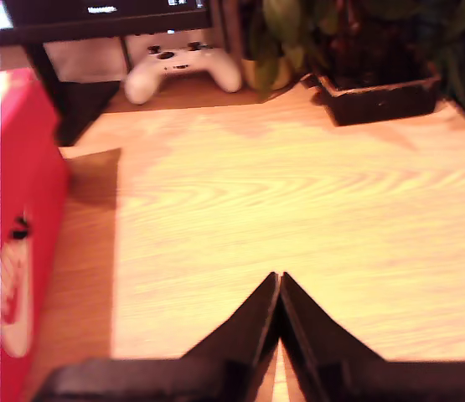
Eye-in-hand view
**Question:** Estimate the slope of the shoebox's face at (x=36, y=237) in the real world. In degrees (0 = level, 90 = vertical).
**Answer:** 84 degrees

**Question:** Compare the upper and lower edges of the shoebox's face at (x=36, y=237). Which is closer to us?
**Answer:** lower

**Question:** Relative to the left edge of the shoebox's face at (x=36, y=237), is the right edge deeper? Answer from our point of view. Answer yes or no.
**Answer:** yes

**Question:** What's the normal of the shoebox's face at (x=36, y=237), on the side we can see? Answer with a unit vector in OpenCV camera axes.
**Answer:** [0.98, -0.17, 0.11]

